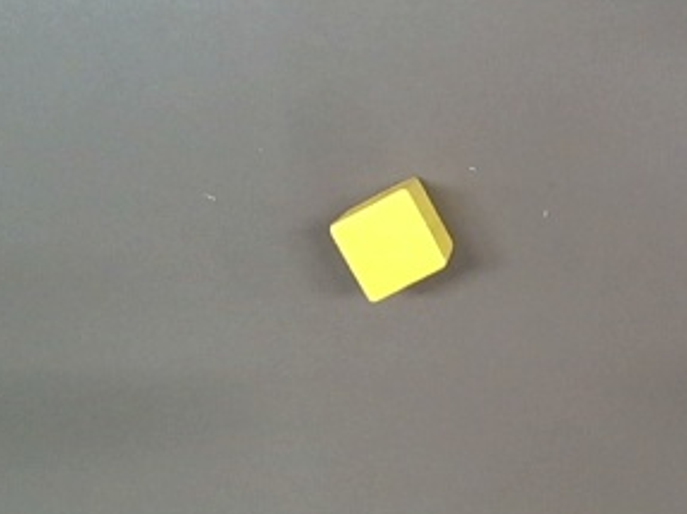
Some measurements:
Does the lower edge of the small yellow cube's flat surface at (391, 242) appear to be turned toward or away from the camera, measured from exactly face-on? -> away from the camera
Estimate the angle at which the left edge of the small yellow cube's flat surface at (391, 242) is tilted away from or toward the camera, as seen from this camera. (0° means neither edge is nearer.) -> away from the camera by 9°
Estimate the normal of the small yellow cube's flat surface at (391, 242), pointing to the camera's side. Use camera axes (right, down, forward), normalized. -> (-0.21, 0.20, -0.96)
